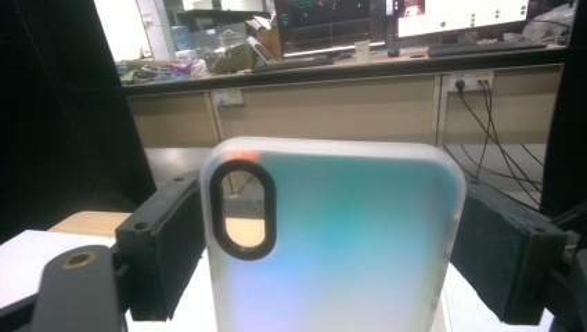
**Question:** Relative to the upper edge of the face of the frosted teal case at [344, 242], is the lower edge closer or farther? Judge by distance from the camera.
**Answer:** Farther

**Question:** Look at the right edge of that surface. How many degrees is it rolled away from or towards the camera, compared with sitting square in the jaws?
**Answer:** 3° towards the camera

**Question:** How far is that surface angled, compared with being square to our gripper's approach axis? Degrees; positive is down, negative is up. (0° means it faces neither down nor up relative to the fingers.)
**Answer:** 2

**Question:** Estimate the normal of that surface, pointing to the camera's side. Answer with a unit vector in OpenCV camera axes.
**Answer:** (-0.05, 0.34, -0.94)

